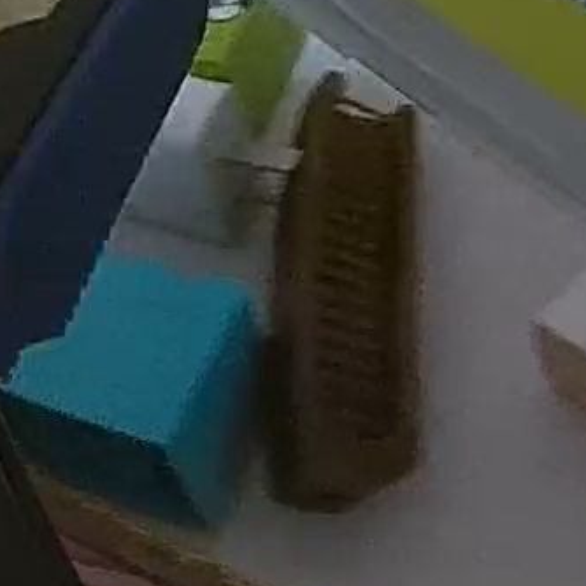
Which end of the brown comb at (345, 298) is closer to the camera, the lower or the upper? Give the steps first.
Ends: upper (365, 80); lower (331, 513)
Axis, lower to upper (right, down, forward): (0.12, -0.86, 0.49)
Result: Lower.
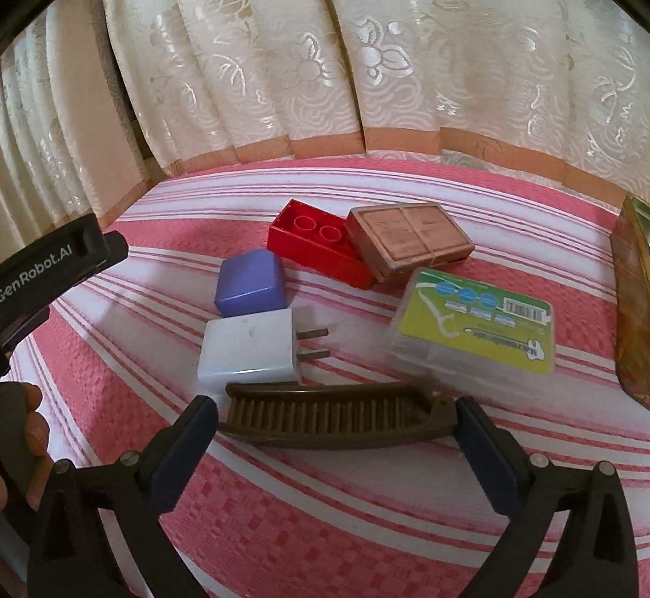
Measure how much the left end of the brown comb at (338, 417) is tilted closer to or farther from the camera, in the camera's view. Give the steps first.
Ends: left (220, 412); right (456, 410)
Axis, right to left (right, down, forward): (-0.99, 0.05, 0.13)
Result: Farther by 6 deg.
